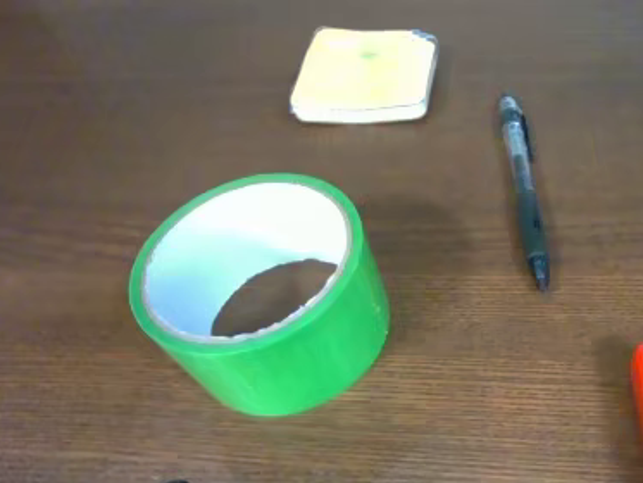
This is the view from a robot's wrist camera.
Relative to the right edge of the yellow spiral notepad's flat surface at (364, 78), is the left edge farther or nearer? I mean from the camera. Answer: Farther.
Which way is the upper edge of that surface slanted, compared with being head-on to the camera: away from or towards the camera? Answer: Away.
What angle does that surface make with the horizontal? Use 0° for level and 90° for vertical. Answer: 2 degrees.
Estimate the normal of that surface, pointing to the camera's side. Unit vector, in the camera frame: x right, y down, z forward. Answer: x=-0.29, y=-0.64, z=-0.71
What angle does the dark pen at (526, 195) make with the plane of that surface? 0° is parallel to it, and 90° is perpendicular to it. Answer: 2 degrees.
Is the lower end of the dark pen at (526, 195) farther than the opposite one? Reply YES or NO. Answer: NO
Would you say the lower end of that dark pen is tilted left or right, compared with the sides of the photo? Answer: Right.
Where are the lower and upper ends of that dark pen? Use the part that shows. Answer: (542, 291) and (509, 94)
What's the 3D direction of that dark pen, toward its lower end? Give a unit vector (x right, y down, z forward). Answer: x=-0.11, y=0.73, z=-0.67
